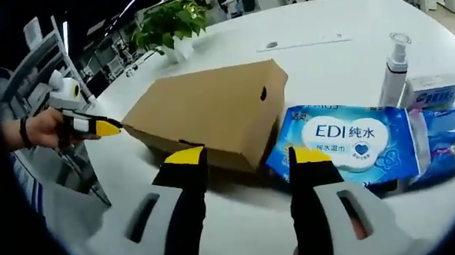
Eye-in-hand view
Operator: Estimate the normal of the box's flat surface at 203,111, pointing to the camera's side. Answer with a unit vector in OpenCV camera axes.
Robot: (-0.42, -0.55, -0.72)
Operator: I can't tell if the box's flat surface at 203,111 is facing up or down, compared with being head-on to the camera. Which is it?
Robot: up
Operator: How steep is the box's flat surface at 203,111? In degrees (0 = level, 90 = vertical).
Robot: 3°
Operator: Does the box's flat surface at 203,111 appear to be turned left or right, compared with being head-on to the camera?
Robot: left
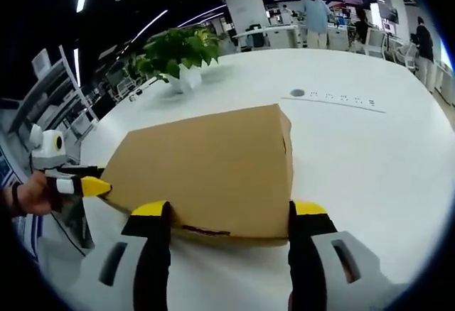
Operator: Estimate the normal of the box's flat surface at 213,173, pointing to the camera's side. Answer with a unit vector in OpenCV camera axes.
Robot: (-0.32, -0.59, -0.74)
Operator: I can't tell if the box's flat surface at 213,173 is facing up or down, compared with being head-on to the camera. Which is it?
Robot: up
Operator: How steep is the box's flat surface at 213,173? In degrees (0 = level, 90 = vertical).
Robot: 3°
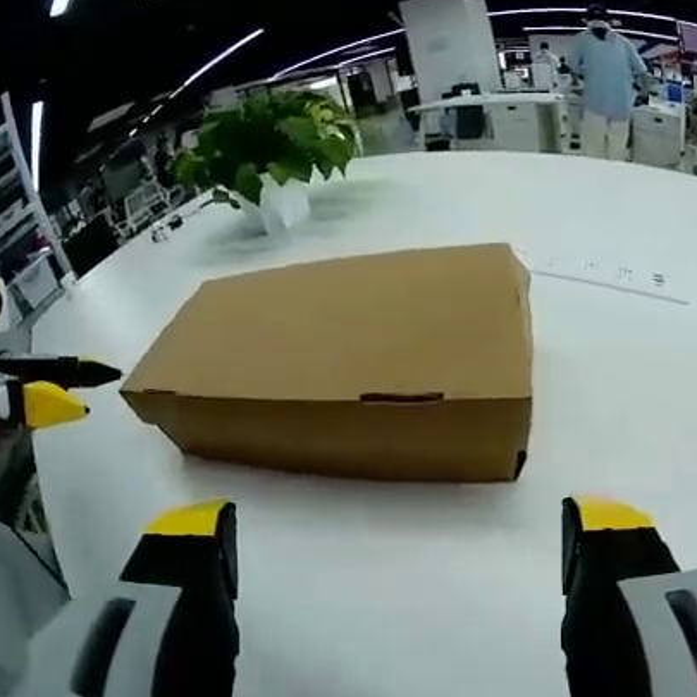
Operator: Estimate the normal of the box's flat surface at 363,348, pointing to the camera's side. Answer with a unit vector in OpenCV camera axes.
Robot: (-0.30, -0.72, -0.62)
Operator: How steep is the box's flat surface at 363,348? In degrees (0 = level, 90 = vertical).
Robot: 1°
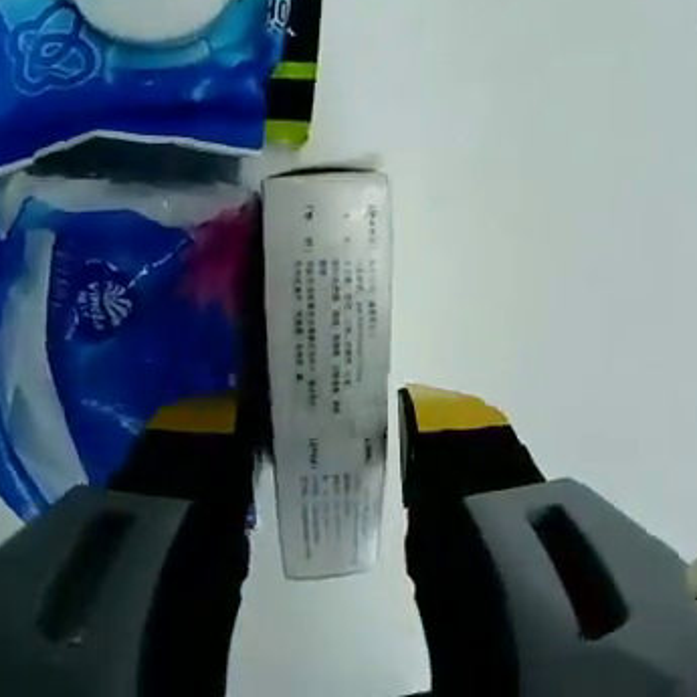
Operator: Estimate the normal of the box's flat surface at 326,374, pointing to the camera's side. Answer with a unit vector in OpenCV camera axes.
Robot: (0.18, 0.19, -0.97)
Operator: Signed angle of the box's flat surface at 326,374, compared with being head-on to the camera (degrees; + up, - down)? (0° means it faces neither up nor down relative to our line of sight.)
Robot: -14
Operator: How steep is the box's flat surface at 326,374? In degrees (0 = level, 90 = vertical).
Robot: 9°
